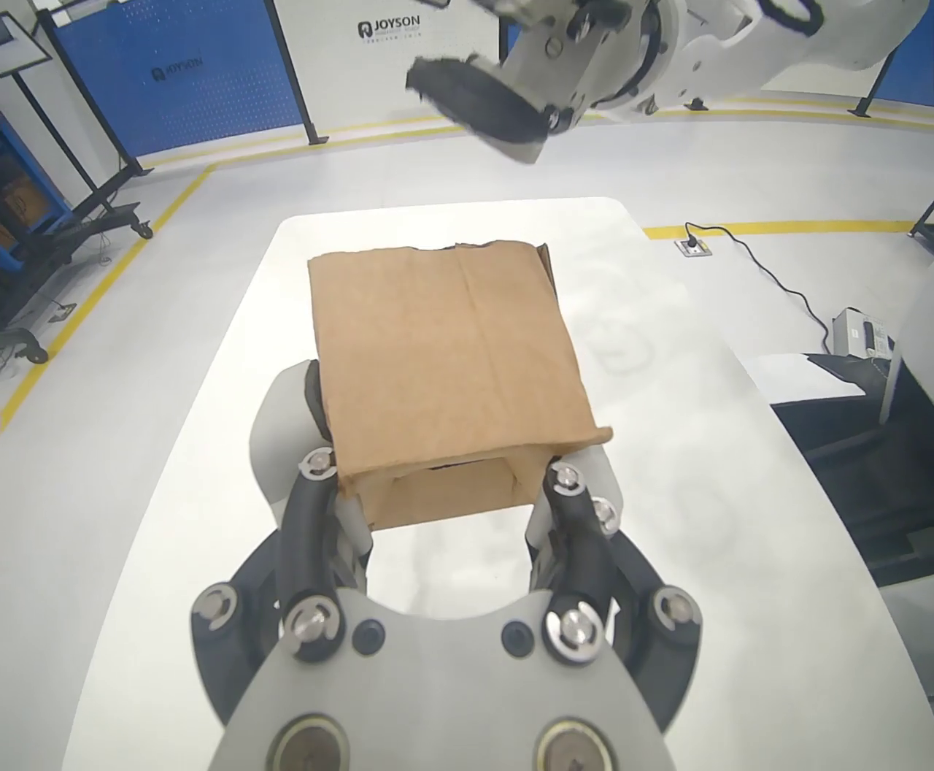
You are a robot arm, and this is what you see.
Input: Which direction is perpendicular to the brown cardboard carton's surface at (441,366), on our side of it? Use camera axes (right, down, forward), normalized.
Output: (0.11, -0.50, -0.86)
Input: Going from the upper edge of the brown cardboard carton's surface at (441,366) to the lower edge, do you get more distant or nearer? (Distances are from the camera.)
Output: nearer
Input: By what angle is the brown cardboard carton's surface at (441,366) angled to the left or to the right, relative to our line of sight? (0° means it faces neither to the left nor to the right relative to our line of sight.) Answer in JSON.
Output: {"direction": "right", "degrees": 3}
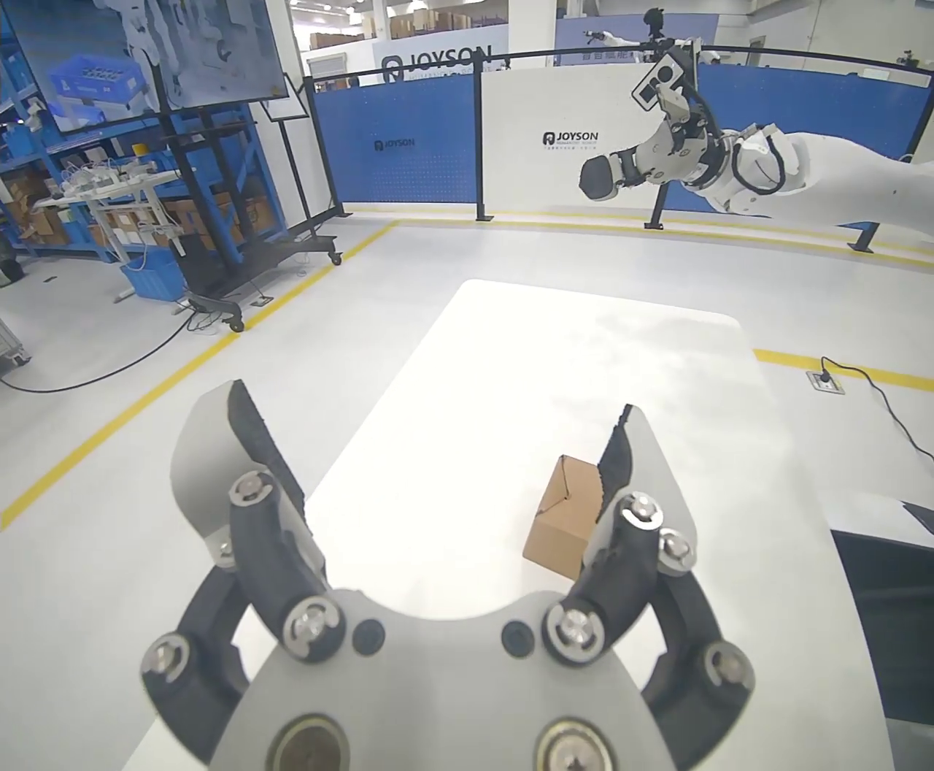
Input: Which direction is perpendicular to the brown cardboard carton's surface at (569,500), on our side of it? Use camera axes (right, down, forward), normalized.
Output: (-0.06, -0.75, -0.65)
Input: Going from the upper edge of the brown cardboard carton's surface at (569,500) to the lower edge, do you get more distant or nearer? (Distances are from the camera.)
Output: nearer
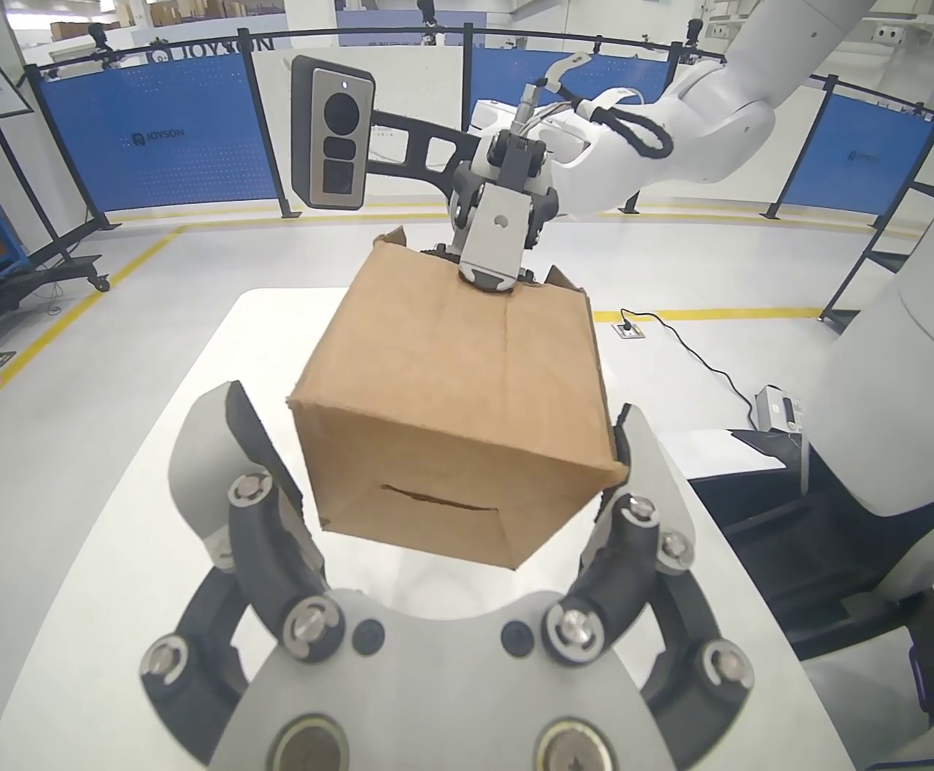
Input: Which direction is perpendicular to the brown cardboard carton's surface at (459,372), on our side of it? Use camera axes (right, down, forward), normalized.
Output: (0.19, -0.58, -0.79)
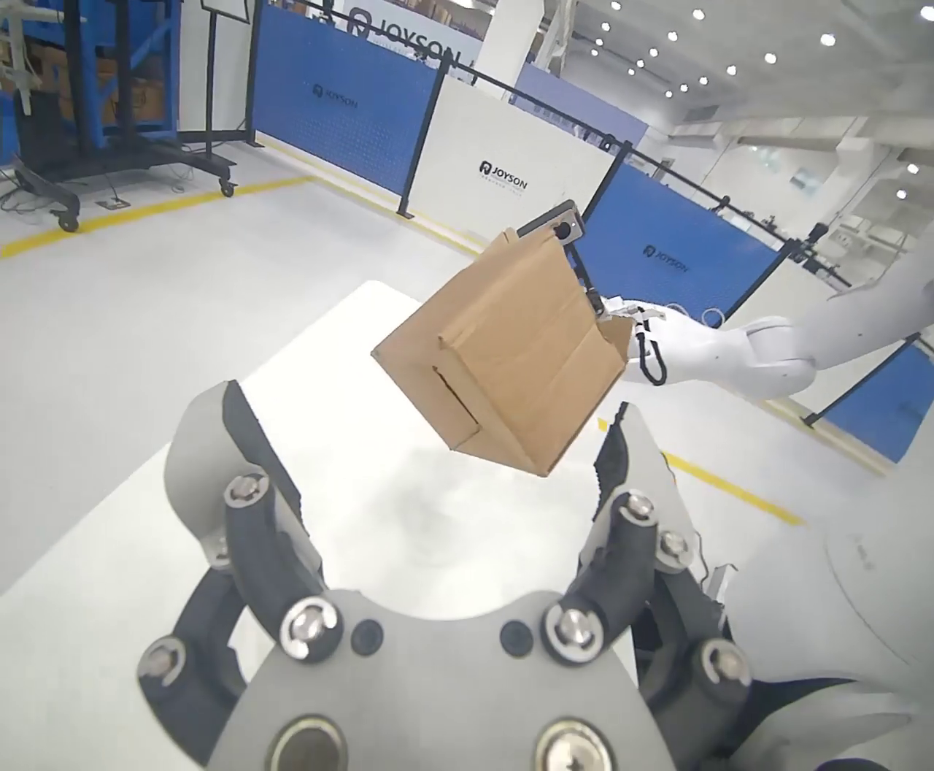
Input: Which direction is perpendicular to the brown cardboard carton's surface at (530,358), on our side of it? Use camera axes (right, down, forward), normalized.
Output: (0.57, -0.02, -0.82)
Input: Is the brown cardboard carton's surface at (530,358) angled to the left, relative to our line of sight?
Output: nope
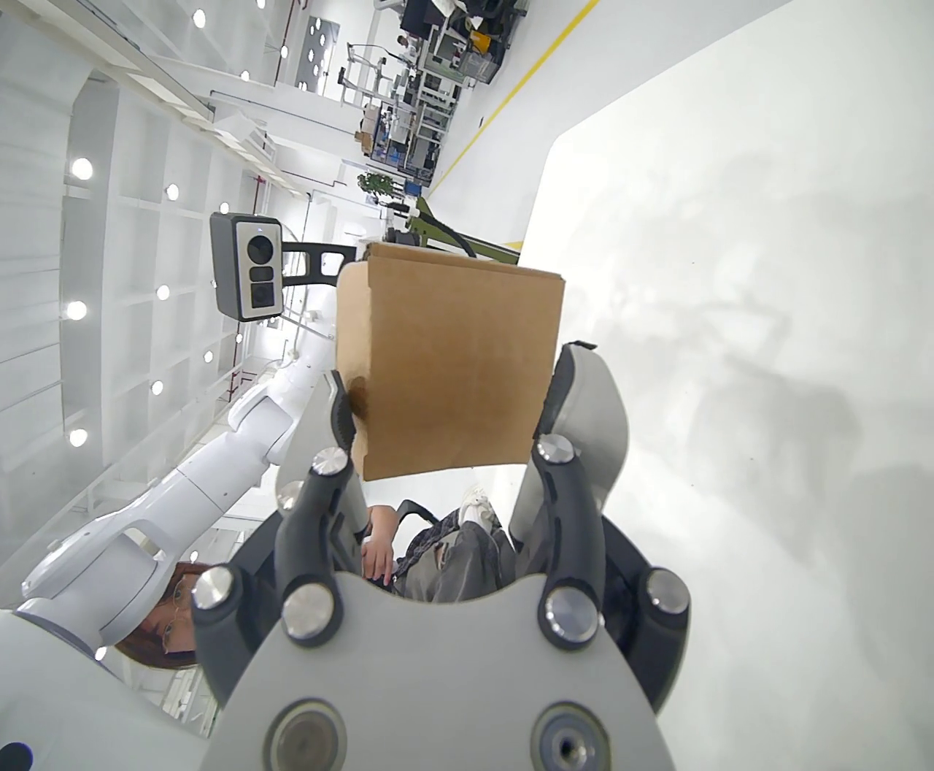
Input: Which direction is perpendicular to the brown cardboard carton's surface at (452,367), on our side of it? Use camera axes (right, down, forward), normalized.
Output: (0.36, 0.30, -0.88)
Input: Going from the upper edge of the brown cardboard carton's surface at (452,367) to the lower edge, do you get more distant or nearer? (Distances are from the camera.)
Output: more distant
